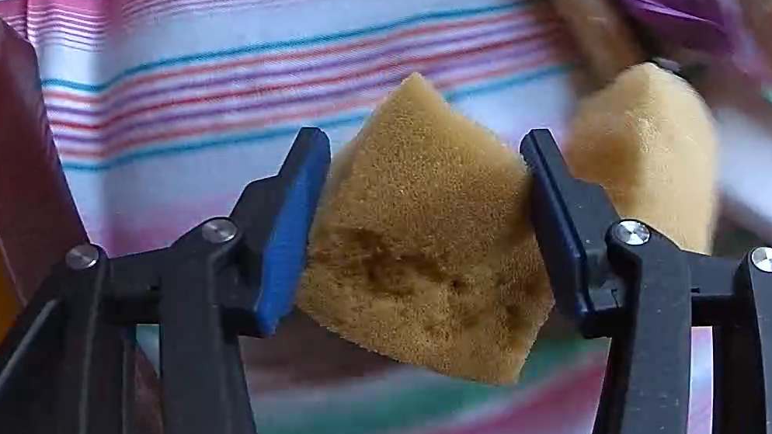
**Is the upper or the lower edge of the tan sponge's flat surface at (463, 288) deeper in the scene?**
lower

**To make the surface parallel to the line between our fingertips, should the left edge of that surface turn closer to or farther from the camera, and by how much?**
turn it 4° farther from the camera

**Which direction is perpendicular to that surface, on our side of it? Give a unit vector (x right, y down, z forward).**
(0.01, 0.12, -0.99)

